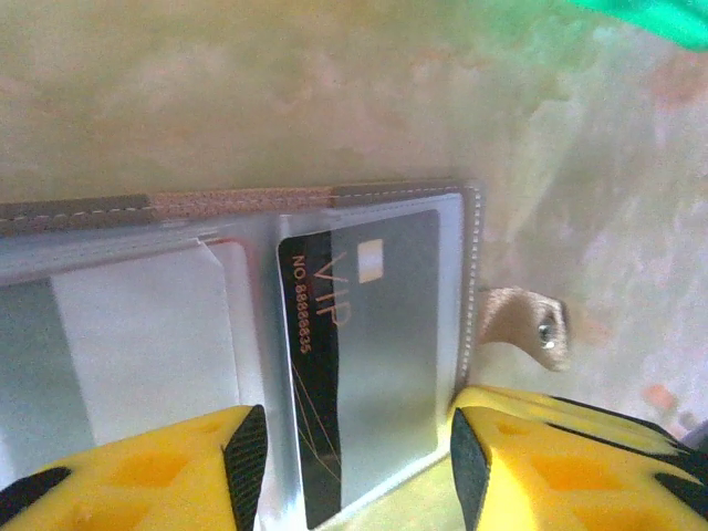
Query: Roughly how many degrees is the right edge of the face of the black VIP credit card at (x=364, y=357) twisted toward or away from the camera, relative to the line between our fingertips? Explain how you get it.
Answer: Normal (right, down, forward): [0.60, 0.19, -0.78]
Line between the fingertips: [1.00, 0.01, -0.02]
Result: 38° away
